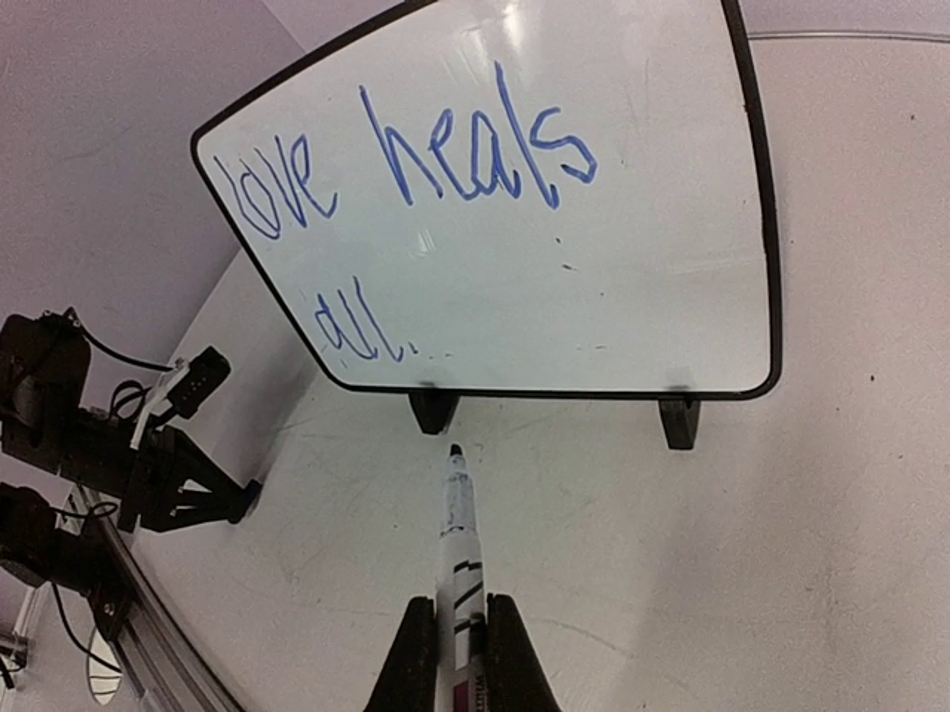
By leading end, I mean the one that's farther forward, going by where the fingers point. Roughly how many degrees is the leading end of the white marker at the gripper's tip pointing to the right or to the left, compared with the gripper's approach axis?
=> to the left by 1 degree
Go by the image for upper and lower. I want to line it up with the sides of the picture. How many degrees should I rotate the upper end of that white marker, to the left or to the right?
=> turn it to the right by 1 degree
